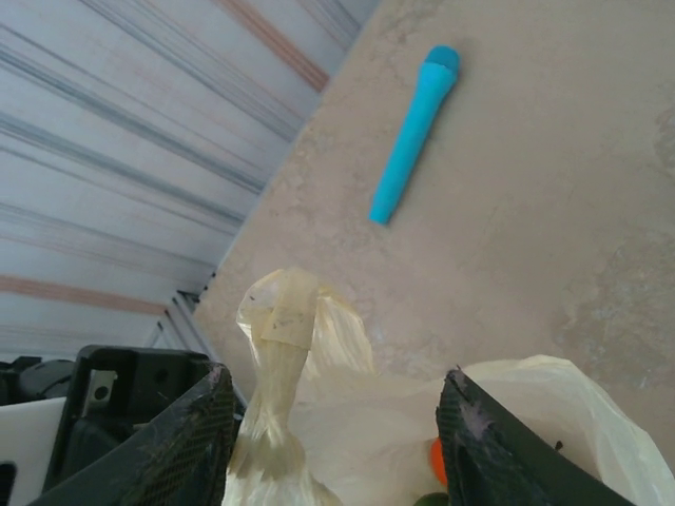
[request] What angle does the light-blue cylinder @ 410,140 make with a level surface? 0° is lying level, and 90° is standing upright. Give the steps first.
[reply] Ends: upper 448,47; lower 376,222
Axis, lower to upper (right, down, forward): [0.38, -0.92, -0.08]
Up: [-0.59, -0.26, -0.76]
Result: 4 degrees.
